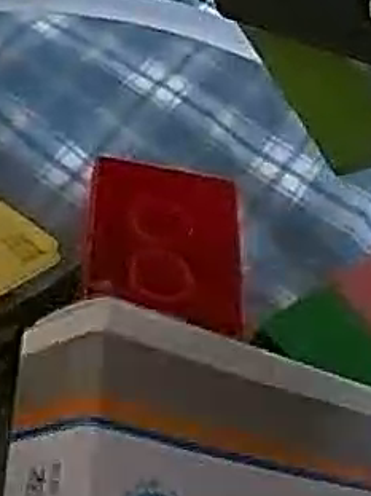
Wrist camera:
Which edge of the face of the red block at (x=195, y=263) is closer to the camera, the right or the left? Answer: The left edge
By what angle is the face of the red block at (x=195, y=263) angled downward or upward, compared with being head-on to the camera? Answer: Upward by 42°
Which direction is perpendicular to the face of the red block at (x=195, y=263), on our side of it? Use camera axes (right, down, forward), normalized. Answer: [0.24, -0.66, -0.71]
